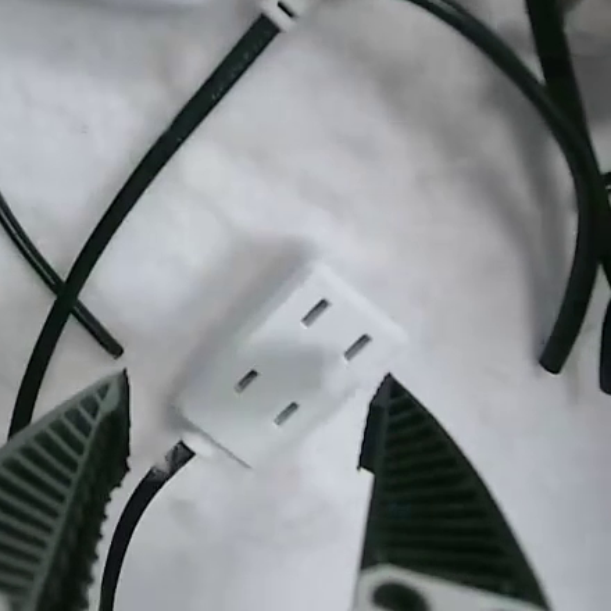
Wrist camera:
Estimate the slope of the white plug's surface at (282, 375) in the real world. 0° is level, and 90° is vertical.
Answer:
3°.
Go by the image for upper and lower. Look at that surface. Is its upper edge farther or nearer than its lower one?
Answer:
Nearer.
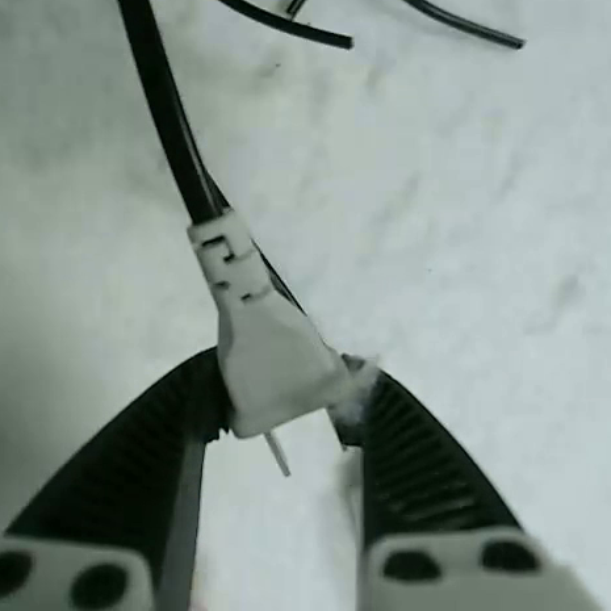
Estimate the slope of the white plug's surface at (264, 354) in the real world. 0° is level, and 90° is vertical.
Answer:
11°.
